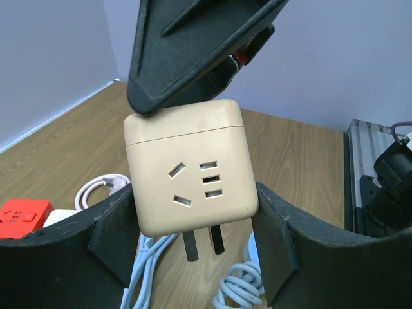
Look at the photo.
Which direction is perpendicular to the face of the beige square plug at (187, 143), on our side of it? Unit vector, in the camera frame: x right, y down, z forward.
[0.05, -0.09, -1.00]
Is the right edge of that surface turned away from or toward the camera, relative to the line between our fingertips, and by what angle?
away by 3 degrees
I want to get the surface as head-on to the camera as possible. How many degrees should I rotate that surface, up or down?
turn it down by 7 degrees
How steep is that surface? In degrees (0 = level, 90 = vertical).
45 degrees
